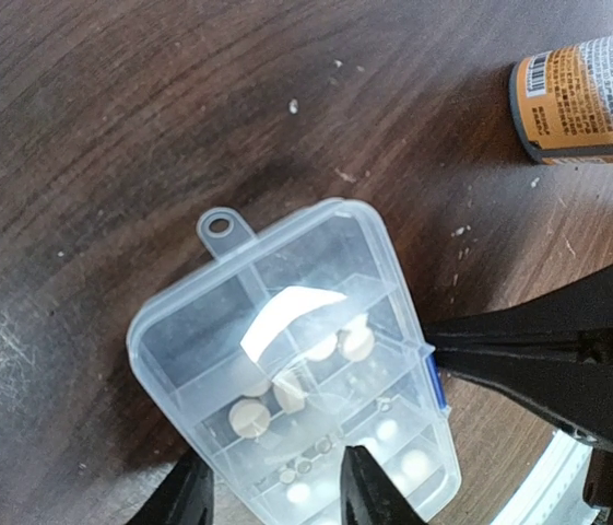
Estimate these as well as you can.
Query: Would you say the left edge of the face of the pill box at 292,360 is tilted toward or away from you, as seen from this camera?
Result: Toward me
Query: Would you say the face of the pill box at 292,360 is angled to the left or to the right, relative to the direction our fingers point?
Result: To the right
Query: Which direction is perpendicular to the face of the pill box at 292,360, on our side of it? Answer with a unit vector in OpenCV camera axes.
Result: (0.40, 0.06, -0.92)
